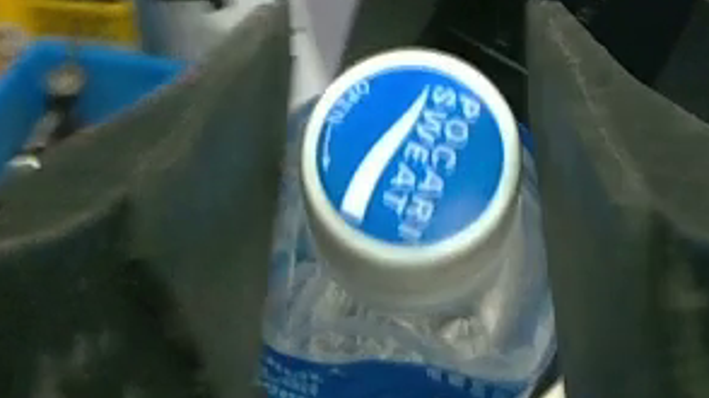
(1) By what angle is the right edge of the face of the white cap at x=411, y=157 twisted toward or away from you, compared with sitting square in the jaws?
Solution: 0°
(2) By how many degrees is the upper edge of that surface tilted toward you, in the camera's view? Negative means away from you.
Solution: -15
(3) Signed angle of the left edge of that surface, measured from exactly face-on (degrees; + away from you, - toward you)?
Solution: 3
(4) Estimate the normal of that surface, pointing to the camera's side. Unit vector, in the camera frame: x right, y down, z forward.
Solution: (-0.11, -0.21, -0.97)
